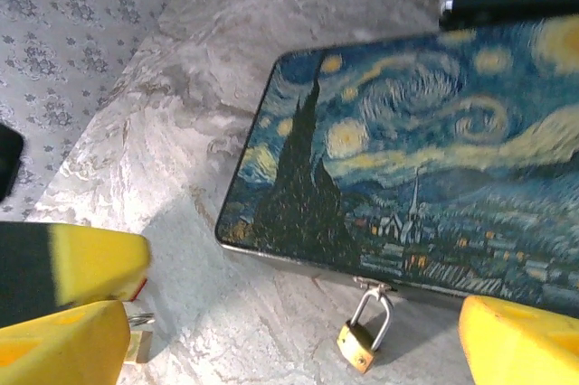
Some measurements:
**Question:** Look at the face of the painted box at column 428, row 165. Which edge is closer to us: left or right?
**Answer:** the right edge

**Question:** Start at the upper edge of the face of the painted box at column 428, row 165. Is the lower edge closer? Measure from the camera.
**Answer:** yes

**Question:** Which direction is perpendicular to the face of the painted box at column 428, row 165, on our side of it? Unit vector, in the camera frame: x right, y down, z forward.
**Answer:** (-0.45, -0.39, -0.80)

